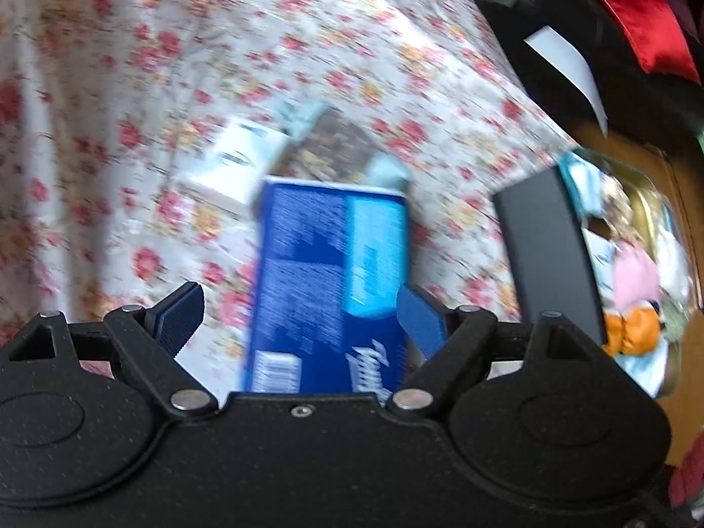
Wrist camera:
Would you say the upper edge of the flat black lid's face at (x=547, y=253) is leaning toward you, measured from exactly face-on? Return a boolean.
false
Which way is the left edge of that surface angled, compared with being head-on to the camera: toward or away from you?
away from me
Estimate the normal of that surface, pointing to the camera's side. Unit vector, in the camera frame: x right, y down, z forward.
x=-0.63, y=-0.14, z=-0.76
